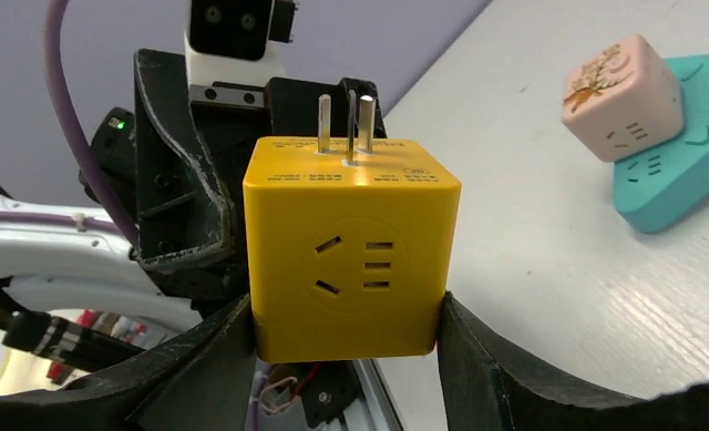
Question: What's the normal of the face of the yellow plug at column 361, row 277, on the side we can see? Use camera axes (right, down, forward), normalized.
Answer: (0.12, 0.39, -0.91)

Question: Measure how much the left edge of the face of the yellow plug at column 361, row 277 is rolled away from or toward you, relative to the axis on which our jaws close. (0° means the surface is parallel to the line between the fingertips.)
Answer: 8° toward me

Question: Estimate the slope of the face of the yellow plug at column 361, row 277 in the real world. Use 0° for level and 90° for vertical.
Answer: 80°

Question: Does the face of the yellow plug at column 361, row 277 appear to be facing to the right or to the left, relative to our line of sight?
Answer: to the right

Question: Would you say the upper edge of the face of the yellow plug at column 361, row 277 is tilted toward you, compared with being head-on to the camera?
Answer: yes

